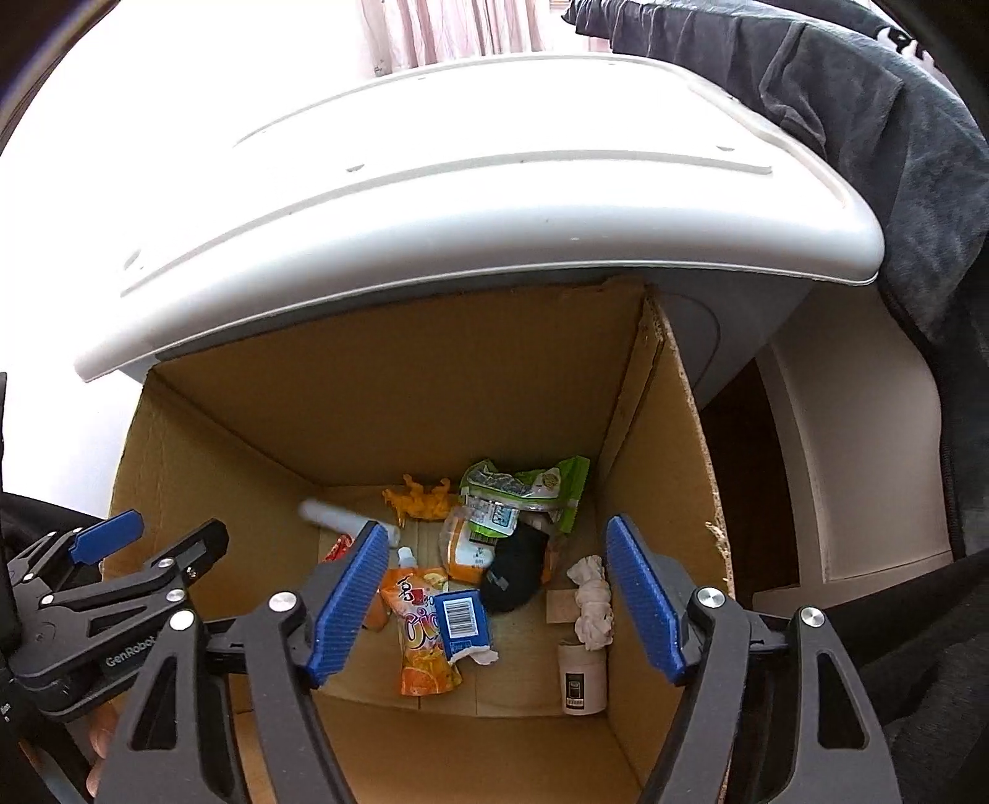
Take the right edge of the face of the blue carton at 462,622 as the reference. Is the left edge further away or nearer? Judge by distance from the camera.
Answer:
Further away.
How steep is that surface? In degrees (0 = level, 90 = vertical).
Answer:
5°.
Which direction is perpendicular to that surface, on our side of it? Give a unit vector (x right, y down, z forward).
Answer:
[-0.21, -0.48, -0.85]
